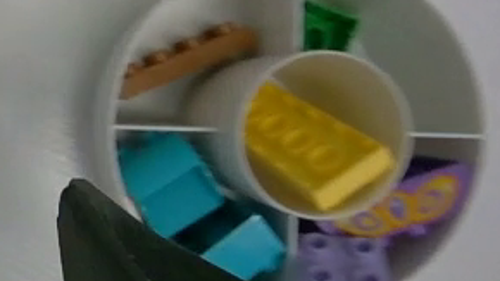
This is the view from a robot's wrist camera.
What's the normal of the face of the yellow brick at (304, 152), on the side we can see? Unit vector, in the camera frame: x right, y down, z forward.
x=-0.33, y=-0.70, z=-0.63

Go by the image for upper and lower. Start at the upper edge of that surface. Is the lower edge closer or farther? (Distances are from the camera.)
closer

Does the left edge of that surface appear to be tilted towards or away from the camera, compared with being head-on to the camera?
away

